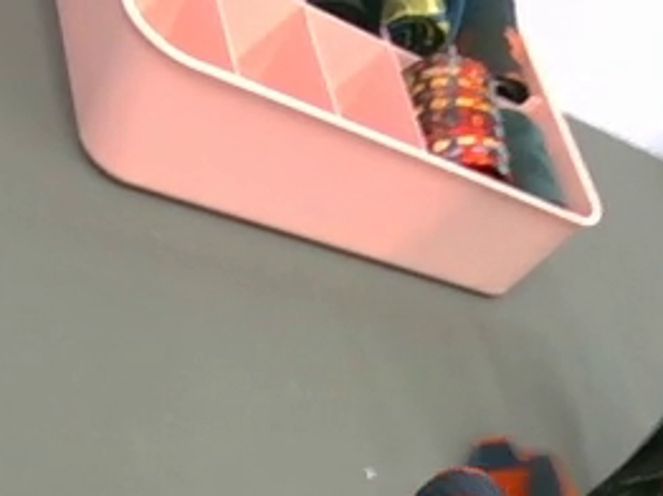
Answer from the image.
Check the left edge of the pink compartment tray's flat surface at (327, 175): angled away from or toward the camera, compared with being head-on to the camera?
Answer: toward the camera
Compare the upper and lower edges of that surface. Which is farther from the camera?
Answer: the lower edge
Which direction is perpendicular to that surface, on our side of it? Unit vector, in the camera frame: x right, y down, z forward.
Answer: x=0.16, y=0.79, z=-0.60
